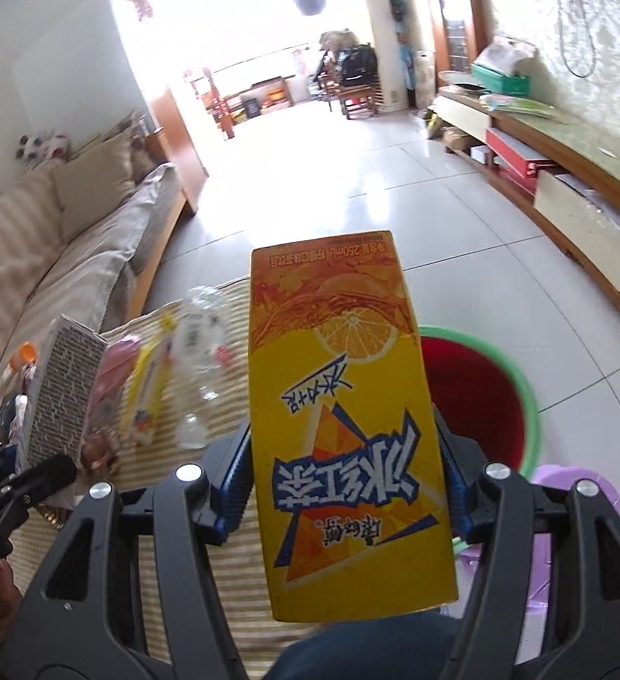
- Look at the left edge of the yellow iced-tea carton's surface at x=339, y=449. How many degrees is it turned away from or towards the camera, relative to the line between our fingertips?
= Away by 3°
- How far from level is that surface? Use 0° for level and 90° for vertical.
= 14°
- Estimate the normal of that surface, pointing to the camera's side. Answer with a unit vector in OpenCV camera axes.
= [-0.15, -0.44, -0.89]
